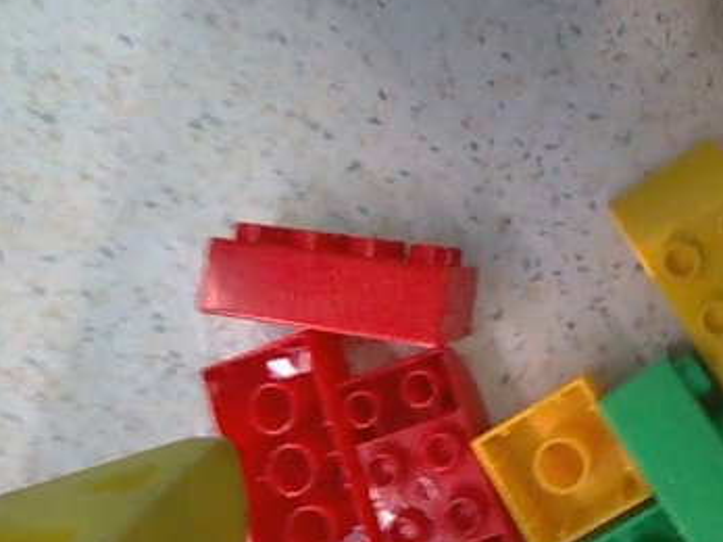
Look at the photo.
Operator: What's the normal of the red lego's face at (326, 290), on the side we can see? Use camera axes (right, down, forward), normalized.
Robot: (-0.37, -0.04, -0.93)
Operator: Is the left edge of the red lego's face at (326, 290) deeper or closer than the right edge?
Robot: deeper
